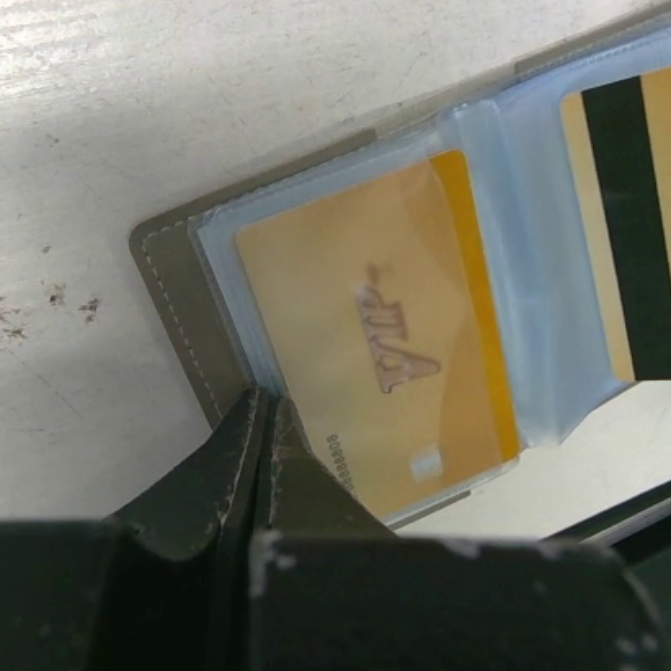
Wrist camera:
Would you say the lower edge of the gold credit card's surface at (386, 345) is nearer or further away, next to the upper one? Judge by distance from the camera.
Further away.
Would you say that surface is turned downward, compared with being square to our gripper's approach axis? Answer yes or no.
No.
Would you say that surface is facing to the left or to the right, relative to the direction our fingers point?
To the right.
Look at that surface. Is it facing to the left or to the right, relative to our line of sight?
To the right.
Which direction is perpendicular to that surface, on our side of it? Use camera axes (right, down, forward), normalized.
(0.30, 0.31, -0.90)
